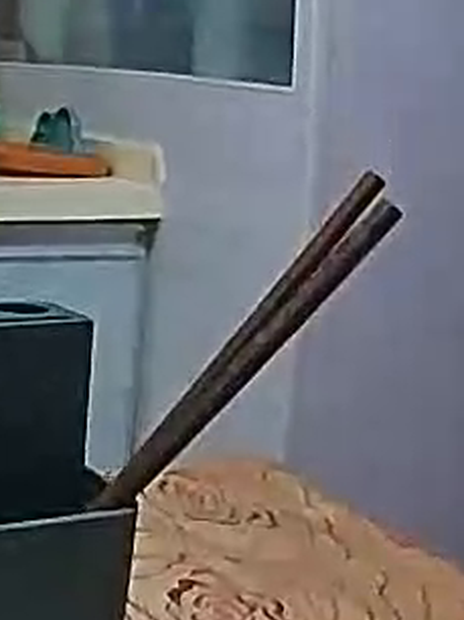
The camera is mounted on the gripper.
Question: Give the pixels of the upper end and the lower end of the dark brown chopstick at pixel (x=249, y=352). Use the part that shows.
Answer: (x=393, y=194) and (x=101, y=508)

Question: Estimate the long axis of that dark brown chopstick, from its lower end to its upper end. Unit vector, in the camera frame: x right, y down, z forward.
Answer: [0.68, -0.73, -0.03]

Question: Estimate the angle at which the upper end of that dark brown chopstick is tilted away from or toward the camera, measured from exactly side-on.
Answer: 3 degrees toward the camera.

